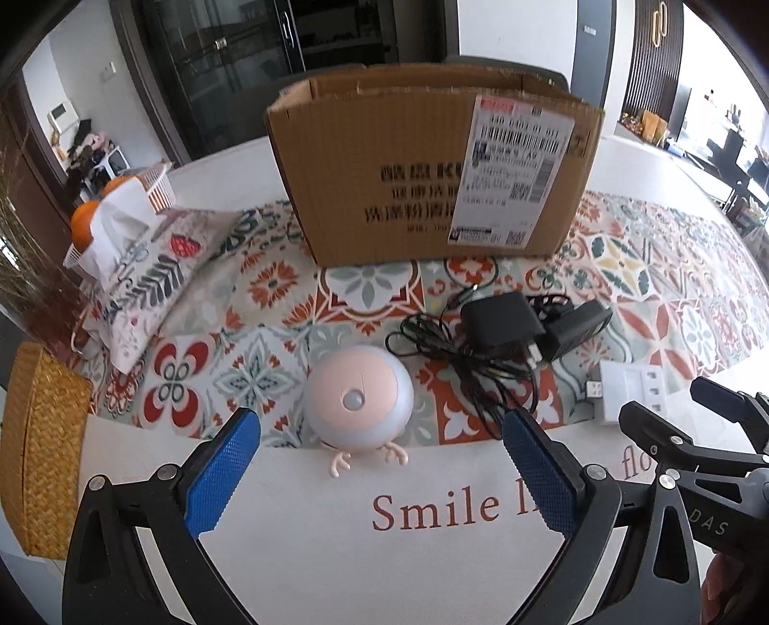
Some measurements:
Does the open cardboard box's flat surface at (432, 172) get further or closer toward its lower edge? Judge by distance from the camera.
further
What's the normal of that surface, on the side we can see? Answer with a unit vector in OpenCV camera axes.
(0.03, 0.82, -0.57)
